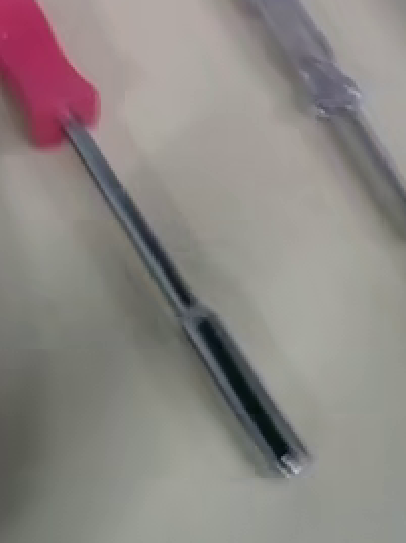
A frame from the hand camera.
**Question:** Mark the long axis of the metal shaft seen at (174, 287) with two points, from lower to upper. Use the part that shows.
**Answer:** (296, 474) and (67, 121)

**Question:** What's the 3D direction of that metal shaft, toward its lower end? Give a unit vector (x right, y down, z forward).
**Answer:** [0.55, 0.79, -0.28]

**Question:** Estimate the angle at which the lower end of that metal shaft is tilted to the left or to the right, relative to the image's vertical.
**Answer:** 33 degrees to the right

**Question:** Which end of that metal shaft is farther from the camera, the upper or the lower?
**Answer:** The upper end

